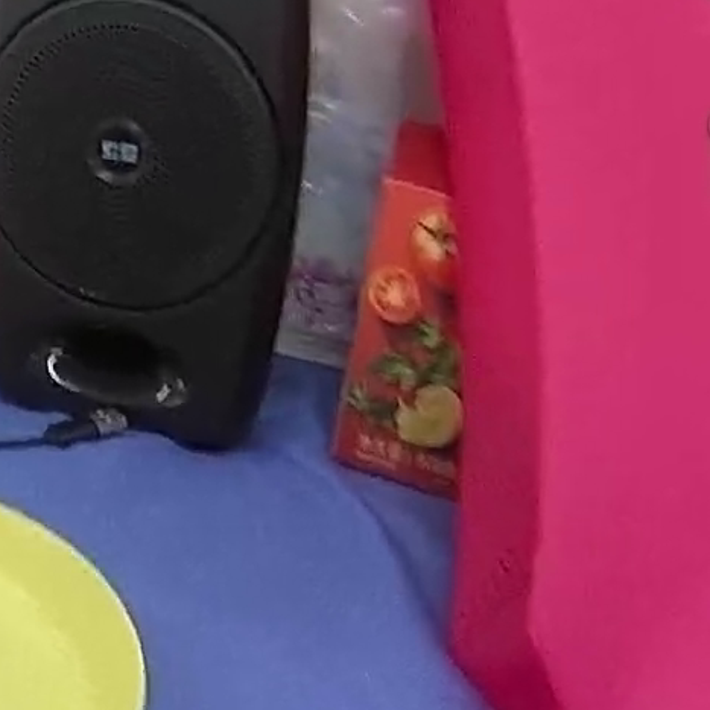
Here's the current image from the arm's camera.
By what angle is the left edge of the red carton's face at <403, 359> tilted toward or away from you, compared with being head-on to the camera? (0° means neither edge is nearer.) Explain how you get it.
Normal (right, down, forward): (-0.18, 0.22, -0.96)
Result: 8 deg away from me
